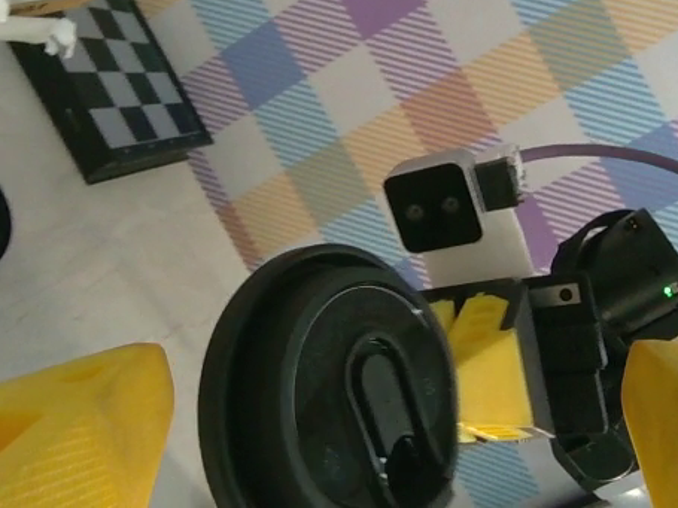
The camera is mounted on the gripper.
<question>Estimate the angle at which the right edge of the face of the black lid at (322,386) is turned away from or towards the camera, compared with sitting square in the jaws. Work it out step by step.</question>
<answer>Normal (right, down, forward): x=0.68, y=-0.22, z=-0.70
Line between the fingertips: x=1.00, y=0.00, z=-0.09
Result: 48° away from the camera</answer>
